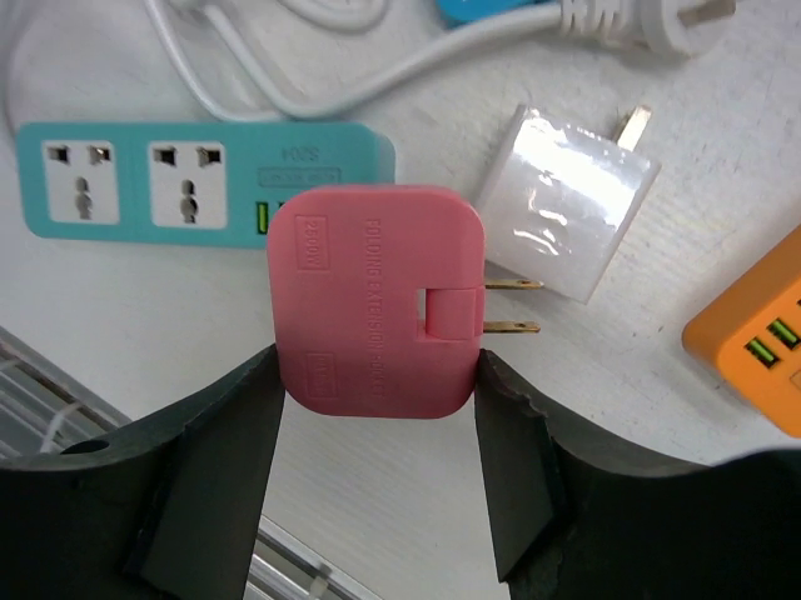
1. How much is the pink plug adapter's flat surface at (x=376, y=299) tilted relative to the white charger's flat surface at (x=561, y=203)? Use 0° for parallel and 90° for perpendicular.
9°.
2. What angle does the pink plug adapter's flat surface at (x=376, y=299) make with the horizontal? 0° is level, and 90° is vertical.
9°.
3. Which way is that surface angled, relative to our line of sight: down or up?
Down.
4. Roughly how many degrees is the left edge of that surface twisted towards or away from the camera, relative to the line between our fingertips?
Away by 3°.
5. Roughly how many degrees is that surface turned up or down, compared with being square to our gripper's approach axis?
Up by 33°.
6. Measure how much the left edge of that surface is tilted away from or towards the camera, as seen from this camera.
Away by 6°.
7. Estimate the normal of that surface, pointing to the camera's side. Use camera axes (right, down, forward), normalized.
x=-0.06, y=0.29, z=-0.95
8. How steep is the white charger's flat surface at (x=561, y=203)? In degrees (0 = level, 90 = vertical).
1°.
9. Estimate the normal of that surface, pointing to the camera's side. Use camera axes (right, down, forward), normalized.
x=-0.16, y=0.17, z=-0.97
